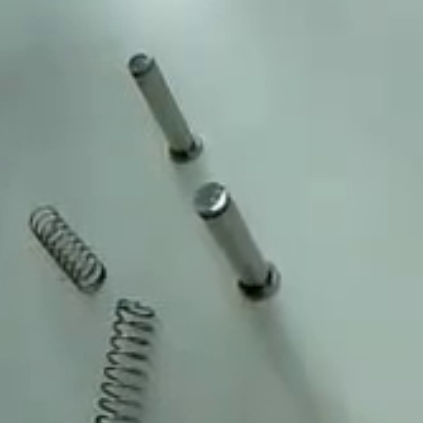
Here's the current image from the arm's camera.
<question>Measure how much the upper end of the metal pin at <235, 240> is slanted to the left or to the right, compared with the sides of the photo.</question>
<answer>30 degrees to the left</answer>
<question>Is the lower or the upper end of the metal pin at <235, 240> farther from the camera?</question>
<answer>the lower end</answer>
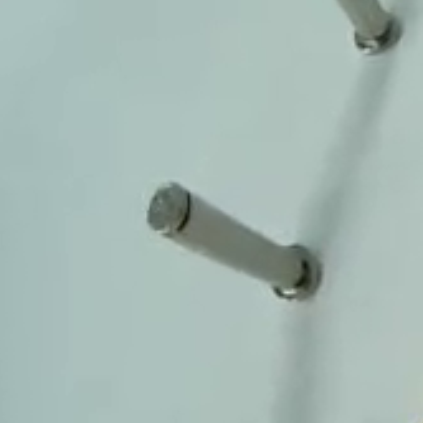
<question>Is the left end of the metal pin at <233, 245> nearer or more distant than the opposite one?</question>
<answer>nearer</answer>
